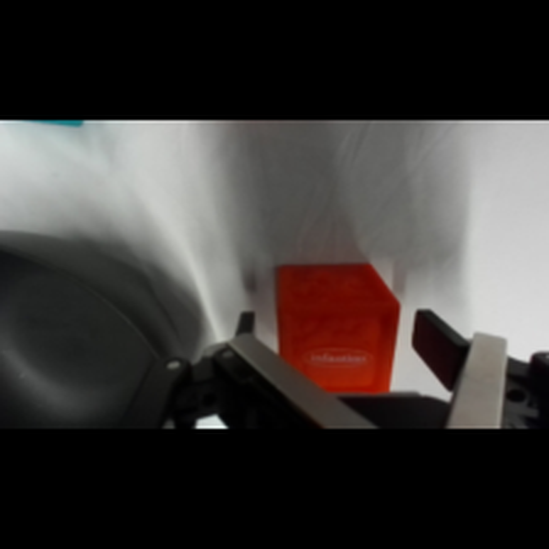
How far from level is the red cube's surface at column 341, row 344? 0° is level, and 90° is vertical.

2°

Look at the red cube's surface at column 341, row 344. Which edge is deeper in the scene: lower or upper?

The lower edge

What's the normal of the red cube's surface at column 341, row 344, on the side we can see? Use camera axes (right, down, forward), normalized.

[0.02, 0.33, -0.94]

